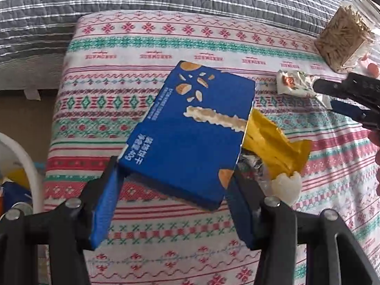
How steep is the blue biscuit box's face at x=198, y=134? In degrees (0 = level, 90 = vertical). 13 deg
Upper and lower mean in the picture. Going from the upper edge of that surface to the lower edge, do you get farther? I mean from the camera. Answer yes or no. no
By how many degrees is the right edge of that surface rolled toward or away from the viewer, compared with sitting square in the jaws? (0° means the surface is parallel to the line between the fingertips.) toward the viewer by 3 deg
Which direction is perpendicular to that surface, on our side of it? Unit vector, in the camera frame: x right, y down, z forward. (0.03, -0.48, -0.87)
